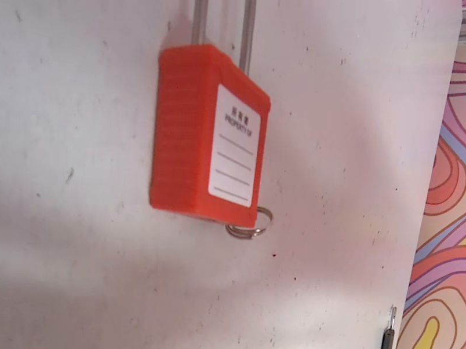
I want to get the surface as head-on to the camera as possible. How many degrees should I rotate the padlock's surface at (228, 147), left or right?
Turn it 55 deg left
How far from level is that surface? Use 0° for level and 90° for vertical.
1 deg
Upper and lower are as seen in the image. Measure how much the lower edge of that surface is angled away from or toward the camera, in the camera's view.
0 deg
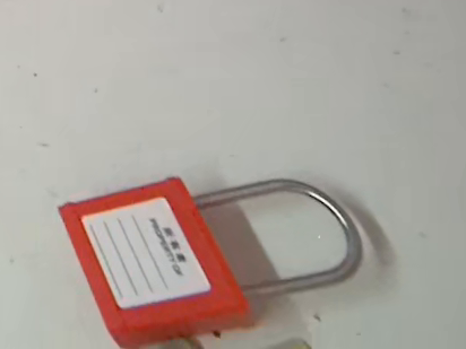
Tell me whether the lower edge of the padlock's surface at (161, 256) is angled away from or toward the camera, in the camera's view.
Toward
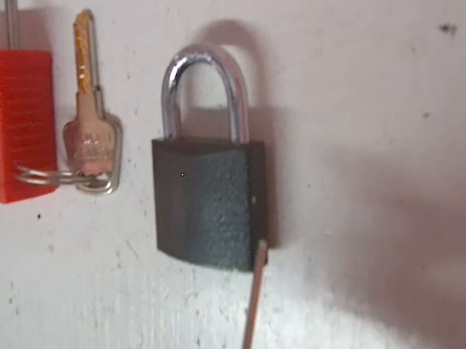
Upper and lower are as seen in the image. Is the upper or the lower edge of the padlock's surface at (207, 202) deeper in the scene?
Lower
